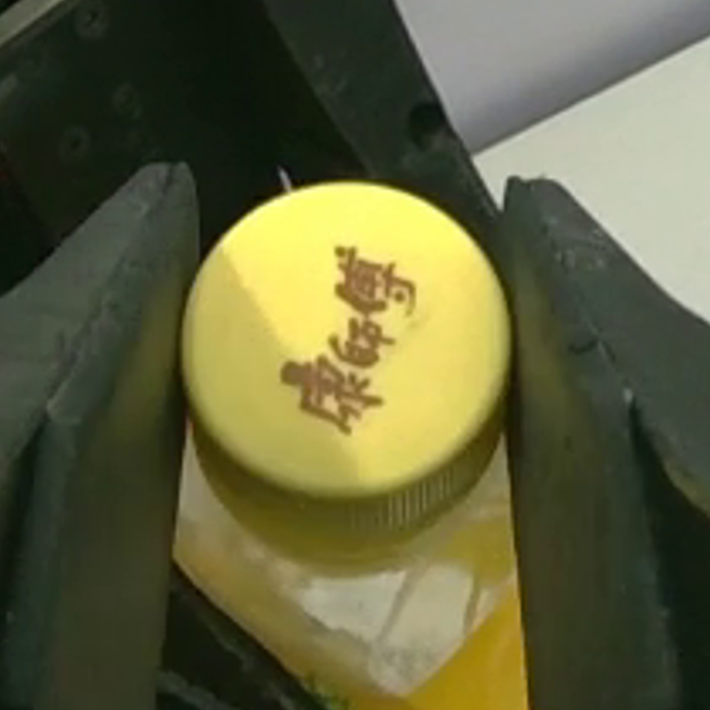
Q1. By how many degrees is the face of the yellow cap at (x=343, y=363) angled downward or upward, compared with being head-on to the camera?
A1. 19 degrees up.

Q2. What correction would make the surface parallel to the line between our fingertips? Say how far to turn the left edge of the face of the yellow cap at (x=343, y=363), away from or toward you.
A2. Turn it 4 degrees toward me.

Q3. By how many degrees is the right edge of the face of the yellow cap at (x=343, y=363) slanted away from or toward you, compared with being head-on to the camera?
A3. 5 degrees toward.

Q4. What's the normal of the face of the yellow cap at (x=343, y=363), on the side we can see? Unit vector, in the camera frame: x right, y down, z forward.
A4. (-0.08, -0.33, -0.94)

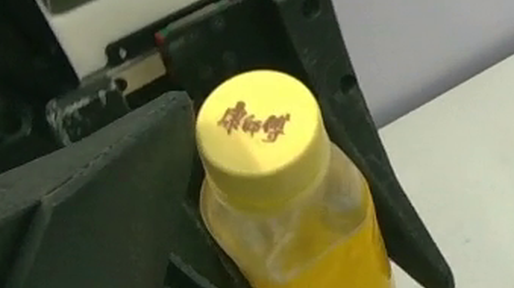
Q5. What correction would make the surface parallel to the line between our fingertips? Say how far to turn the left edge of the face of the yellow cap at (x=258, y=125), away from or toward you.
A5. 0 degrees.

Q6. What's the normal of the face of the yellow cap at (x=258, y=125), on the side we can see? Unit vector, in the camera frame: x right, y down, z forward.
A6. (-0.15, -0.46, -0.88)

